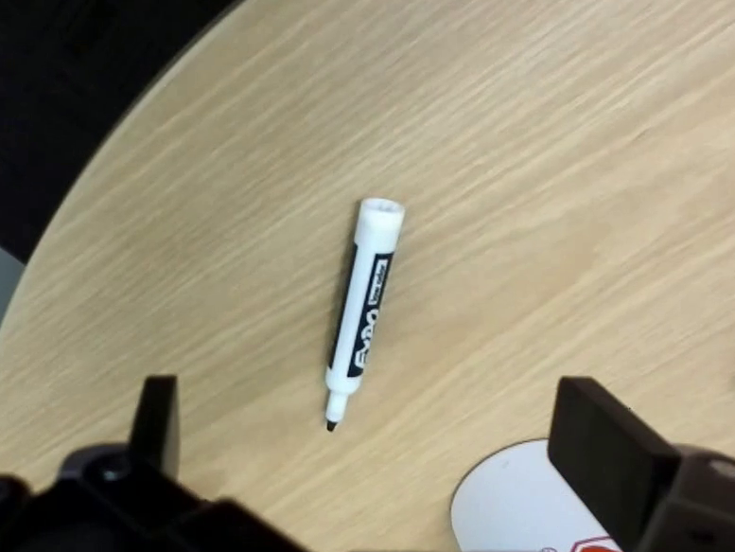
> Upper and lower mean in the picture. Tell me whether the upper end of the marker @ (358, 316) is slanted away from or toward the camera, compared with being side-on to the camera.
Toward
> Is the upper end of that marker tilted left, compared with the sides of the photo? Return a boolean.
False
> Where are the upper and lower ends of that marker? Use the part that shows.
(385, 199) and (332, 431)
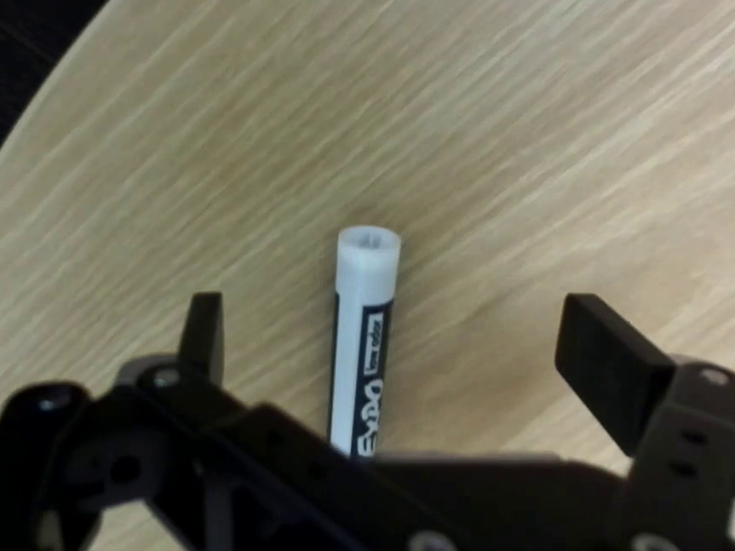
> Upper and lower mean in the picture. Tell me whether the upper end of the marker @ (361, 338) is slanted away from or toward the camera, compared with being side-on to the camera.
Toward
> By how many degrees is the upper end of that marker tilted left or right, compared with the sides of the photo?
Right by 5 degrees
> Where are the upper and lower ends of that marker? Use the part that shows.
(371, 226) and (350, 456)
